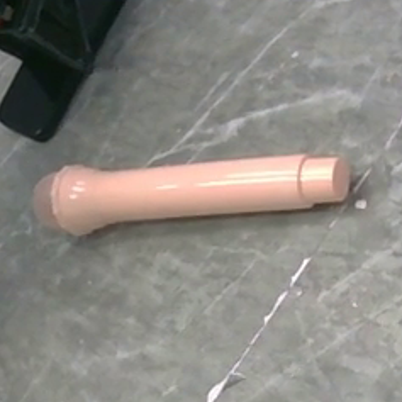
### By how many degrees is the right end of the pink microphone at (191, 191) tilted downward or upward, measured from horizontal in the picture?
Up by 6 deg

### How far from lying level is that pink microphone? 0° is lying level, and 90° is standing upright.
3 deg

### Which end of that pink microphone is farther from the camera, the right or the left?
Left

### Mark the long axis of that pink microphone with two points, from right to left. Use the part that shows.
(350, 174) and (34, 208)

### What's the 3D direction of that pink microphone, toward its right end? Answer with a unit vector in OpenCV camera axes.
[0.84, -0.08, -0.53]

